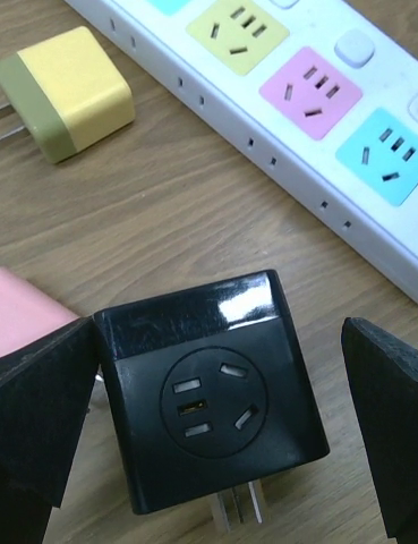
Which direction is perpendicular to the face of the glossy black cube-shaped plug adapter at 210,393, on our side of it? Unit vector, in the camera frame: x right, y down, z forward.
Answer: [0.04, -0.21, -0.98]
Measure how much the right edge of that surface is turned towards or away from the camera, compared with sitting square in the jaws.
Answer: 6 degrees away
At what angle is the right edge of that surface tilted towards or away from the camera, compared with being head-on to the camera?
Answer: 3 degrees away
